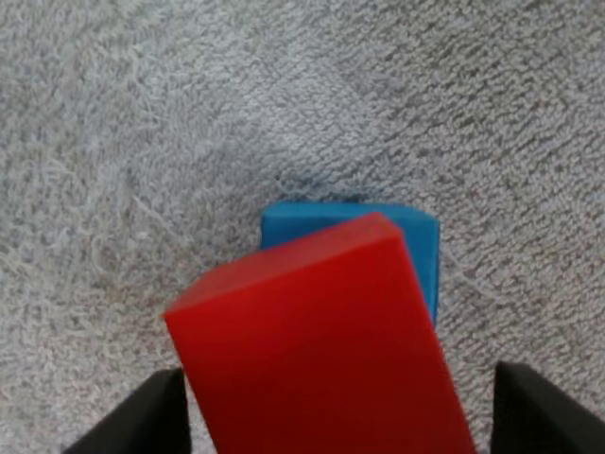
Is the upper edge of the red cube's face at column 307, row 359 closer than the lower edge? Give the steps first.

Normal (right, down, forward): x=0.10, y=0.12, z=-0.99
Result: Yes

